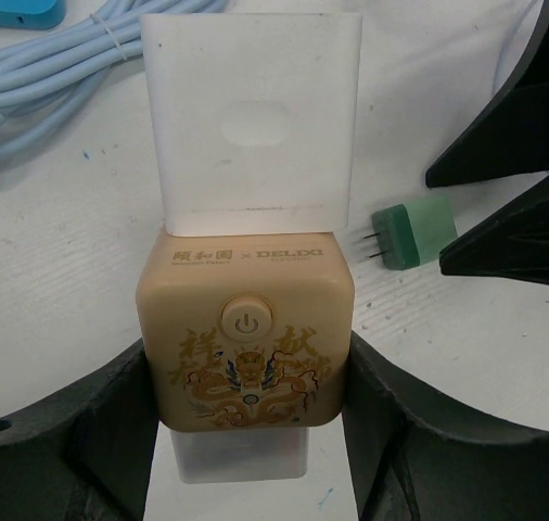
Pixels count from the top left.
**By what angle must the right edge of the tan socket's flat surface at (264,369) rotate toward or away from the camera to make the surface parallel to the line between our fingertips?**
Turn it toward the camera by 2 degrees.

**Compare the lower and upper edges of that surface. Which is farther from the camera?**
The lower edge.

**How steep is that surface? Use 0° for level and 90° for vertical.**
26 degrees.

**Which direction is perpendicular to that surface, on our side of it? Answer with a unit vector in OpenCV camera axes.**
(0.05, 0.42, -0.90)

